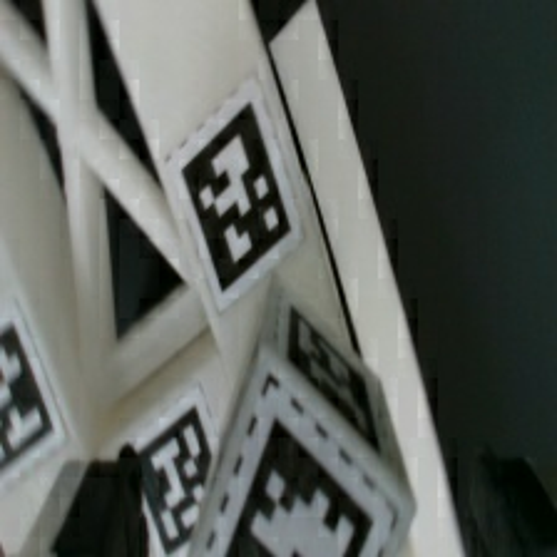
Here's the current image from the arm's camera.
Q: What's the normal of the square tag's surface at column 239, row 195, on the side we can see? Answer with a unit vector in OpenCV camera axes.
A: [-0.04, 0.25, -0.97]
